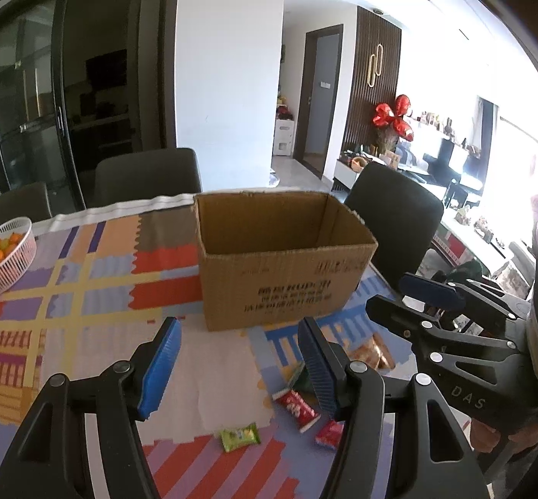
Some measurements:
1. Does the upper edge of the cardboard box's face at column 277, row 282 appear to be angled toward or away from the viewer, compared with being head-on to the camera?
toward
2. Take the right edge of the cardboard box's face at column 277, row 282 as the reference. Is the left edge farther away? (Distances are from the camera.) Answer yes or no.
no
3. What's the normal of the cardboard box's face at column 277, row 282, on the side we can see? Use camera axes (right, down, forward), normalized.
[0.26, 0.65, -0.72]
